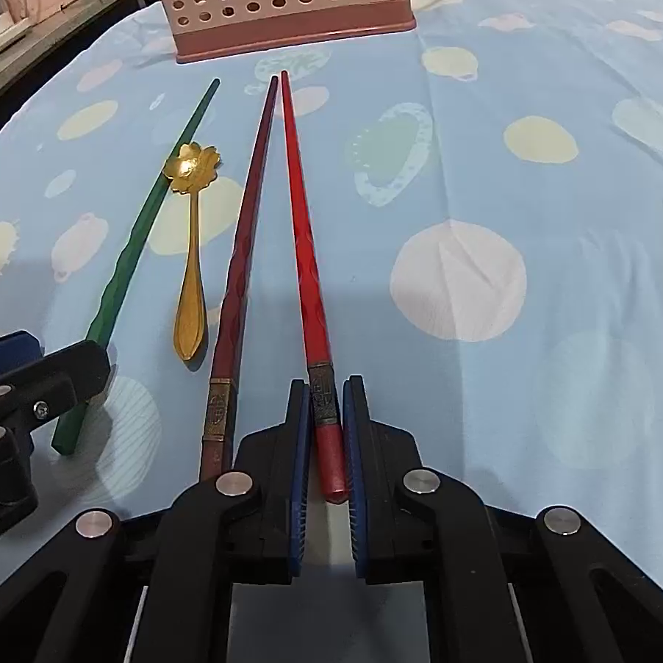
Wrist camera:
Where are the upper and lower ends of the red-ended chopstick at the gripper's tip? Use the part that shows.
(283,71) and (337,502)
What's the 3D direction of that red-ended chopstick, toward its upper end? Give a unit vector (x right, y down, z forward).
x=-0.13, y=-0.82, z=0.56
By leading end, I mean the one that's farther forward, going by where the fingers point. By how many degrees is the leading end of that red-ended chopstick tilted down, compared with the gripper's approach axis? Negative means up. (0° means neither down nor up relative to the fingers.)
-35
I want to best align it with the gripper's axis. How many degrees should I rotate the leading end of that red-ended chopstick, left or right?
turn it 9 deg right
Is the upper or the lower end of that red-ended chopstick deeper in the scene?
the upper end
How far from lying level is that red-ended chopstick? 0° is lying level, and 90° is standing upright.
1 deg
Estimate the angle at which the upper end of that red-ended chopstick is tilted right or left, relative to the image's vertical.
7 deg left
